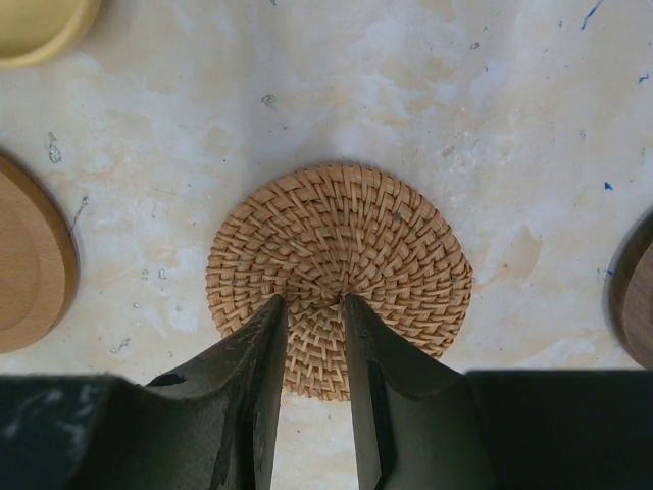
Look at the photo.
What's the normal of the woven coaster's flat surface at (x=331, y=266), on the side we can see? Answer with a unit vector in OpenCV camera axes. x=-0.02, y=0.32, z=-0.95
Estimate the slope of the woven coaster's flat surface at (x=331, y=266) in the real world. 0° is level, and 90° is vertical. 1 deg.
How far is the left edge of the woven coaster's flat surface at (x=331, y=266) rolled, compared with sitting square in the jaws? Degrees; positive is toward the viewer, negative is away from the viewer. -2
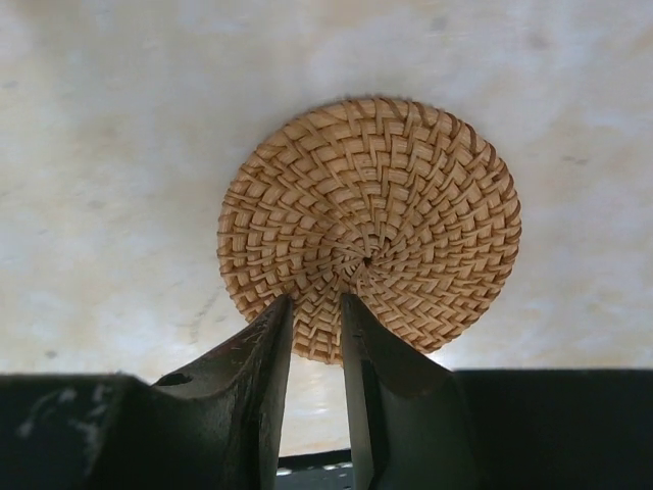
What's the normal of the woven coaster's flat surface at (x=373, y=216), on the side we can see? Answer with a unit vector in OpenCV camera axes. x=0.00, y=0.43, z=-0.90
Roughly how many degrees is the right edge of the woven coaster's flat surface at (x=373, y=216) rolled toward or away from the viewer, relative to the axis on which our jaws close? Toward the viewer by 1 deg.
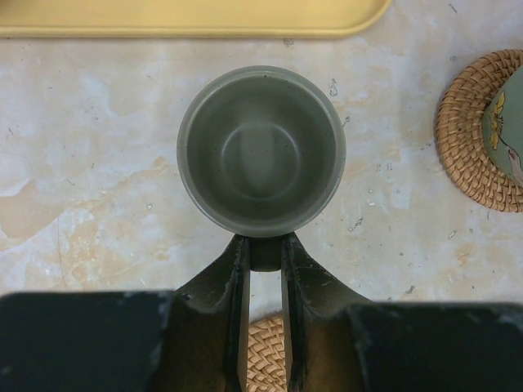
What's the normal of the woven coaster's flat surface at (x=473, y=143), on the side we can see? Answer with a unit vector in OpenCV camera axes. x=0.06, y=0.05, z=-1.00
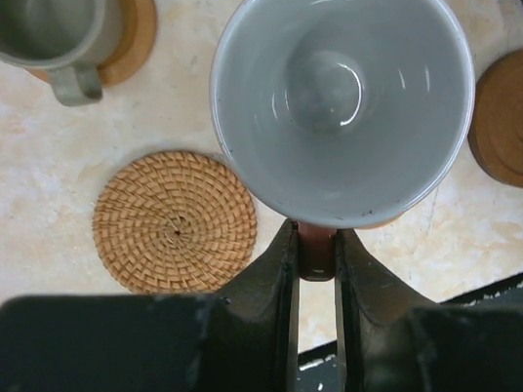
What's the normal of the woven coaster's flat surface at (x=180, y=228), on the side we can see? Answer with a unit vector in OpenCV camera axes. x=0.05, y=0.21, z=-0.98
